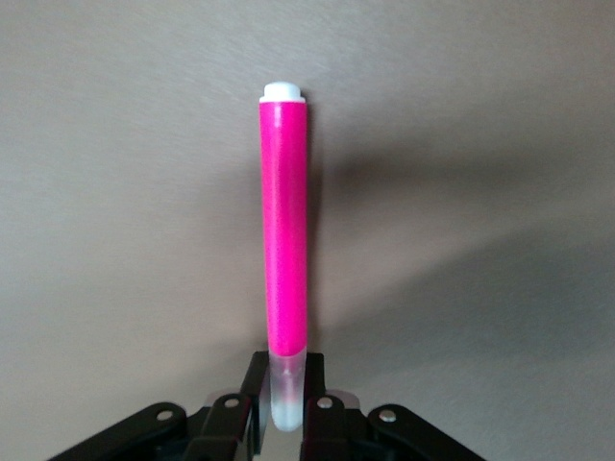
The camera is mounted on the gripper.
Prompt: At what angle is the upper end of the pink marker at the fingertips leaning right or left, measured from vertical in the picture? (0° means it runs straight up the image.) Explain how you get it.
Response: Ends: upper <282, 82>; lower <289, 430>
Result: left by 1 degree

